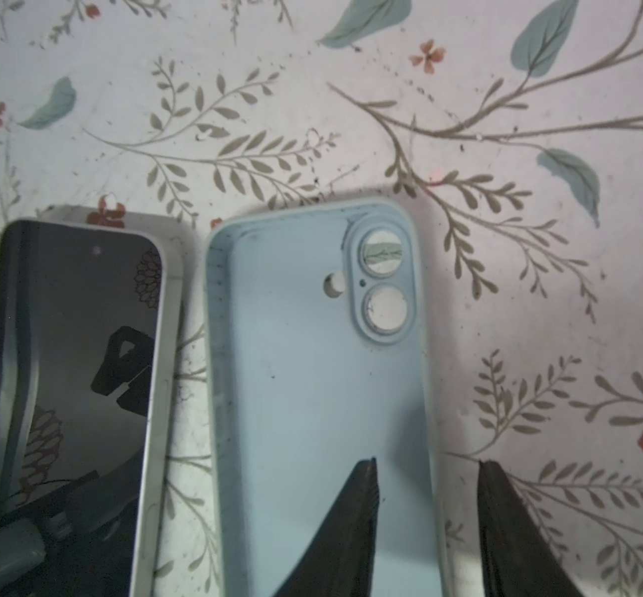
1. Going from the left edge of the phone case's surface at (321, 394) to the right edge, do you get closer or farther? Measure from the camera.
closer
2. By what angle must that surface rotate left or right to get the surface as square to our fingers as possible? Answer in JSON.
{"turn": "right", "degrees": 9}
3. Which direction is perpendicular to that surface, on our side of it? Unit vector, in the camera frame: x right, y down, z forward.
x=-0.42, y=-0.01, z=-0.91
